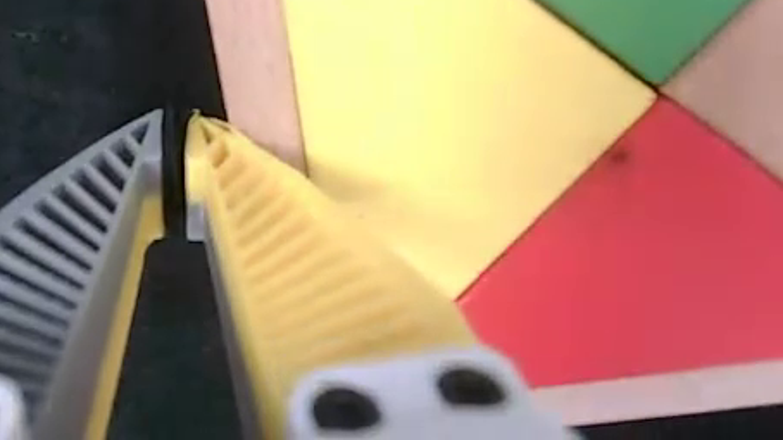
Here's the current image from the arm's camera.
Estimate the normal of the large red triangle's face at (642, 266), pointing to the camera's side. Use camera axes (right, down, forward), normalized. (0.21, 0.51, -0.84)
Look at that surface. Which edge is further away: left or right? The right edge.
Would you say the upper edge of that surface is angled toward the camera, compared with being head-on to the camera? Yes.
